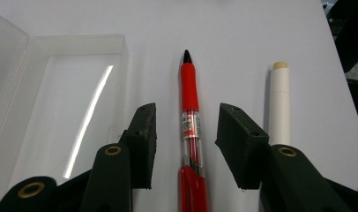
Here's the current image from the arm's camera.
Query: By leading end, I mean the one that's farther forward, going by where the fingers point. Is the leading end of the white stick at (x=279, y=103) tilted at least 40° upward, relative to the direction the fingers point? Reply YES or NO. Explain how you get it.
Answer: Ends: upper (x=279, y=61); lower (x=279, y=146)
Axis, lower to upper (right, down, forward): [0.19, -0.91, 0.37]
Fingers: [-0.04, -0.32, 0.95]
Result: YES
